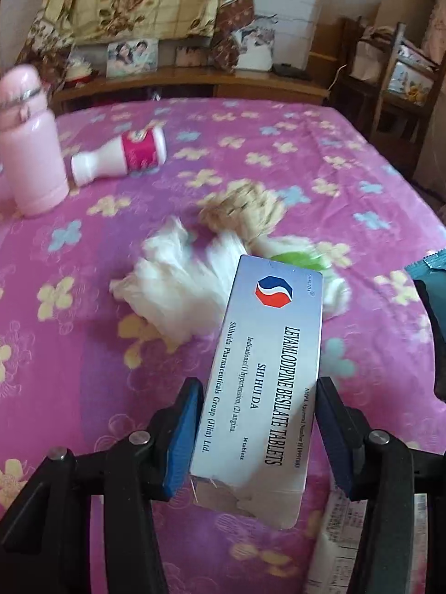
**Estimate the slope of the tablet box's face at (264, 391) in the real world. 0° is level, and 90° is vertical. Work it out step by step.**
Normal (right, down, forward): [0.03, -0.53, -0.85]
Up: [0.06, -0.59, -0.81]
Result: 5 degrees

